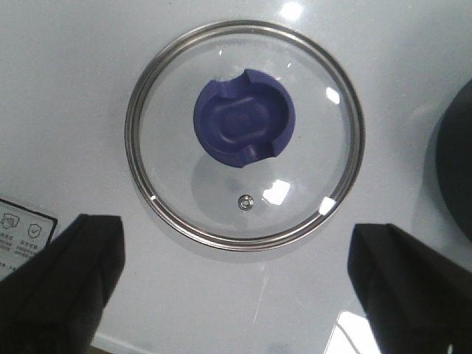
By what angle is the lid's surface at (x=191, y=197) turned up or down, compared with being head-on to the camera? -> 1 degree up
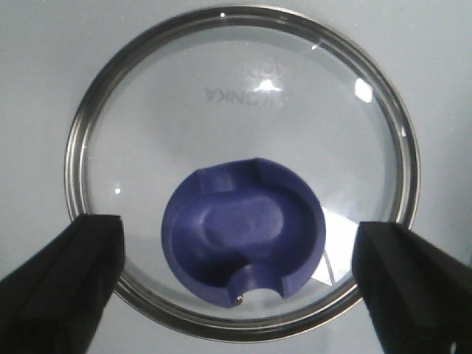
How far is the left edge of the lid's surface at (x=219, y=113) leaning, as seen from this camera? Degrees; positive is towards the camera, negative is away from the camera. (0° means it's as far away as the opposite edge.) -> -4
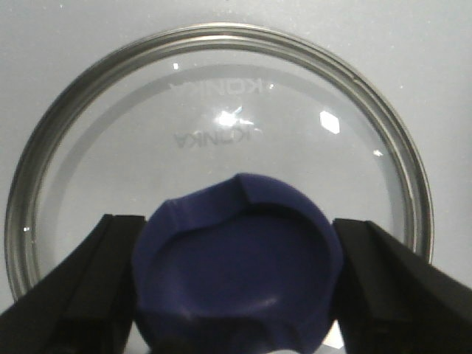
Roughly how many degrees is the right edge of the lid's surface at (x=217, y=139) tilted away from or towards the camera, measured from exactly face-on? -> 4 degrees towards the camera
